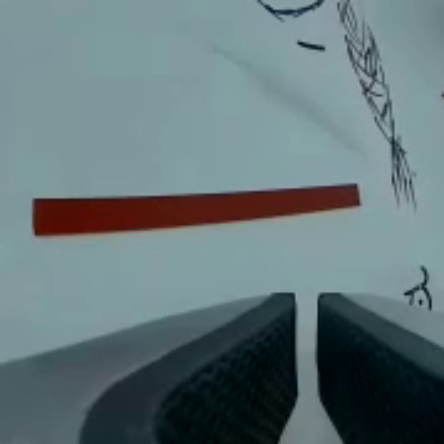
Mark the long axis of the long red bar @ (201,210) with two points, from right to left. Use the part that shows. (359,194) and (33,218)
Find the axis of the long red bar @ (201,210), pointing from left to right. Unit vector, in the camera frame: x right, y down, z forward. x=0.89, y=-0.09, z=0.45
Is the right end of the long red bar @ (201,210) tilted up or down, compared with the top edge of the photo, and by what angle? 4 degrees up
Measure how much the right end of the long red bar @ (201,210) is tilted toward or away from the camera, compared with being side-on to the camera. 29 degrees away from the camera
